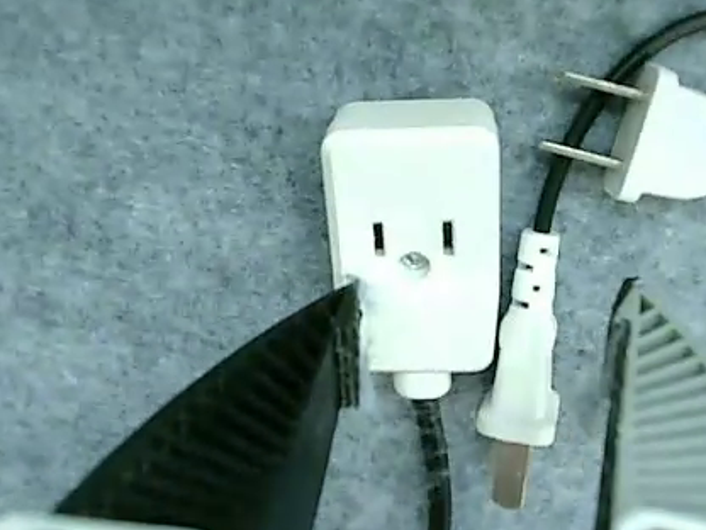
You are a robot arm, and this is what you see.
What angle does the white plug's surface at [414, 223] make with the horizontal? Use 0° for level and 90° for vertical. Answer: 9°
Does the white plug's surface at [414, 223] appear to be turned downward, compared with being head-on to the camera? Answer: Yes
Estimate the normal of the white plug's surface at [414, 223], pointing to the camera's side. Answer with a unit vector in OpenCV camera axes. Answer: (-0.11, 0.49, -0.86)
